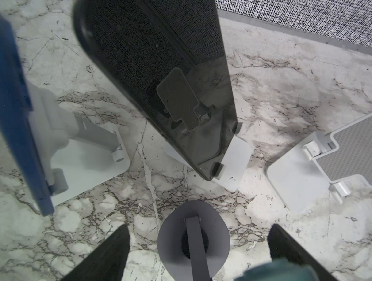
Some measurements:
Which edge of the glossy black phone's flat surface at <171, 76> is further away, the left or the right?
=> Right.
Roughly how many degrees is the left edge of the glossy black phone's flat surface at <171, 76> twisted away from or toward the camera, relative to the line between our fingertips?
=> Toward by 53 degrees.
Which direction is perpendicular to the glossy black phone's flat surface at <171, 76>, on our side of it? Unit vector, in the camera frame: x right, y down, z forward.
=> (0.76, 0.30, -0.57)
